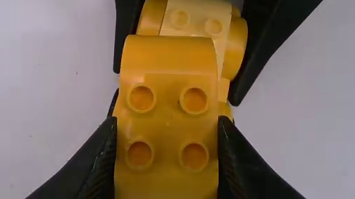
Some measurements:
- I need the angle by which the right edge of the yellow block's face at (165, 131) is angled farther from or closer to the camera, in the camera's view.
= 2° closer
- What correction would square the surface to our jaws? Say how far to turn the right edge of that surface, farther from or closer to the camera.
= turn it 2° farther from the camera
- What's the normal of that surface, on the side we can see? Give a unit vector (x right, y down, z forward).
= x=0.01, y=0.03, z=-1.00
